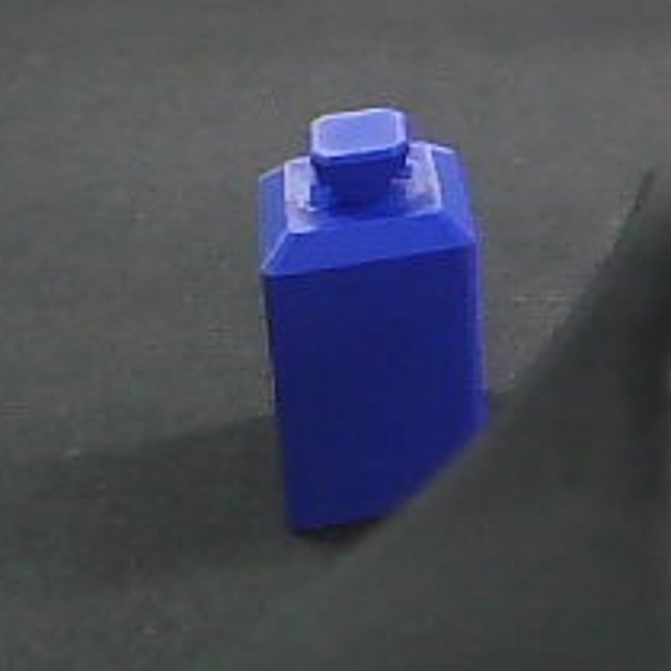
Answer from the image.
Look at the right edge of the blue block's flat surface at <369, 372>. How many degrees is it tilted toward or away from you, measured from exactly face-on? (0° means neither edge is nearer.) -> Away by 3 degrees
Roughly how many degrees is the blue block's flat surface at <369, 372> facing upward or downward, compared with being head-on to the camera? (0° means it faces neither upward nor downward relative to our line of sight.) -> Down by 34 degrees
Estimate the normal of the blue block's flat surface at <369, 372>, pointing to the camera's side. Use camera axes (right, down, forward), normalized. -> (0.03, 0.55, -0.84)
